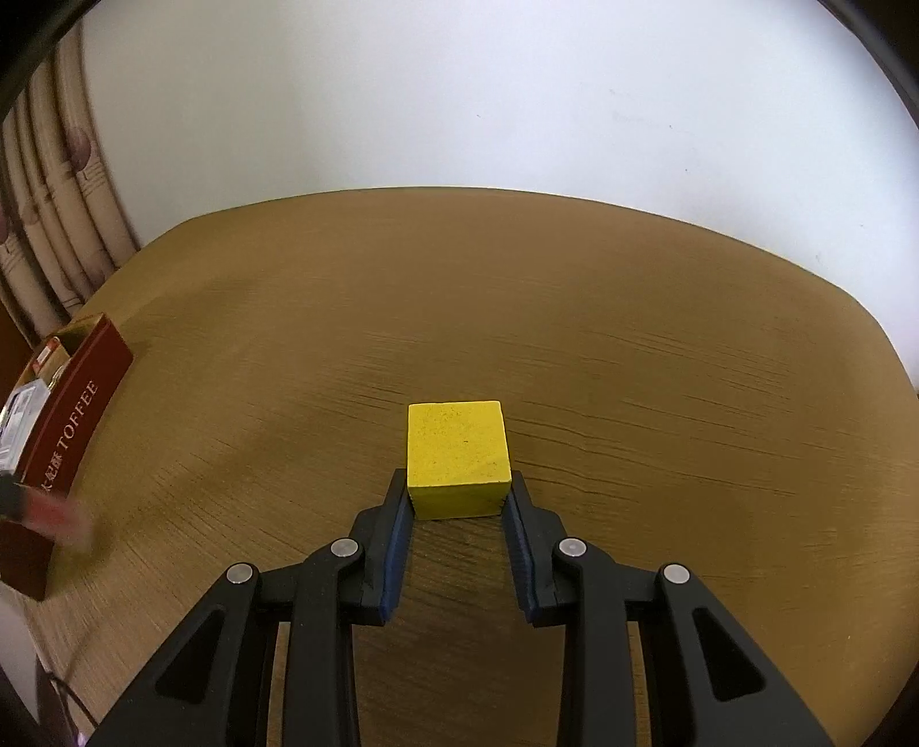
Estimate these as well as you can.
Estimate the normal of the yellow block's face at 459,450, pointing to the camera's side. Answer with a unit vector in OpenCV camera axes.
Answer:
[0.01, -0.62, -0.78]
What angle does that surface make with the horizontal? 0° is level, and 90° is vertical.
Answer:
4 deg.
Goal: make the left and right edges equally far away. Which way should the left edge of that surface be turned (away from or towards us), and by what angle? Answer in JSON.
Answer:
{"turn": "away", "degrees": 1}
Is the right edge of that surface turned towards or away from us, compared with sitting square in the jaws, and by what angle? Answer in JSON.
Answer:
{"direction": "towards", "degrees": 1}
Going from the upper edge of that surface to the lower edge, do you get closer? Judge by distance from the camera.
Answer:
Yes.
